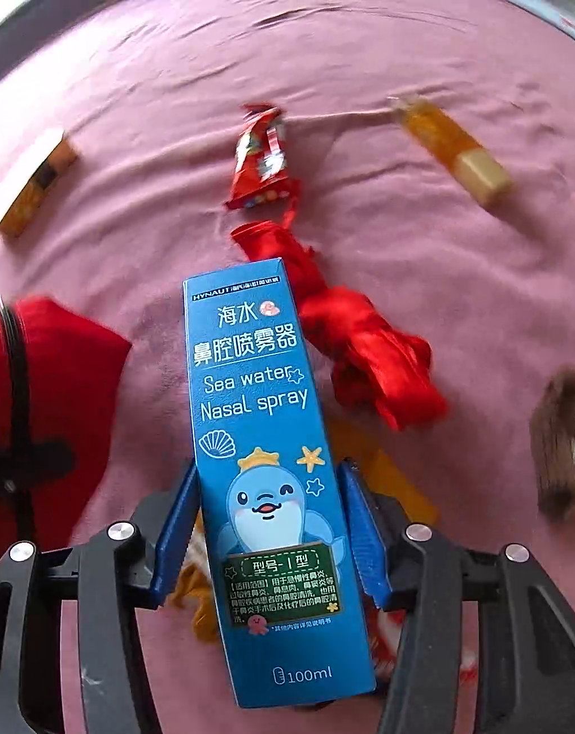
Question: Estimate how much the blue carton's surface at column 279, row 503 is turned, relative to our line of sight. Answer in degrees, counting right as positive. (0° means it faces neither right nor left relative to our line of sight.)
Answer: -6

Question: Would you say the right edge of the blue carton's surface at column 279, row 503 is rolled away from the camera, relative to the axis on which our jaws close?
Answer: No

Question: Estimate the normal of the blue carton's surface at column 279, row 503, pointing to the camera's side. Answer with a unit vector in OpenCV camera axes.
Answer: (-0.09, -0.47, -0.88)

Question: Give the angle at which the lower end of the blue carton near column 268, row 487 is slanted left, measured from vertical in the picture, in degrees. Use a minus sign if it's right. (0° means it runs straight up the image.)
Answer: -8

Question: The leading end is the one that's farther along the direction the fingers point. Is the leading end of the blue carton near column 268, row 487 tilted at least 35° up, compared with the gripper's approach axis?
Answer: Yes

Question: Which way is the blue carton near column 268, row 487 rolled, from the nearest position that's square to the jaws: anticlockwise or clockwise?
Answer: Anticlockwise

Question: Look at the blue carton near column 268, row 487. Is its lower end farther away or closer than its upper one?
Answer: Closer

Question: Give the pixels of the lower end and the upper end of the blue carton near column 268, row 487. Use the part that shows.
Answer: column 303, row 705 and column 237, row 264

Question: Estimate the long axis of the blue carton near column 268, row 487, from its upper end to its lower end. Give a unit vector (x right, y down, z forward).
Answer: (0.17, 0.86, -0.48)

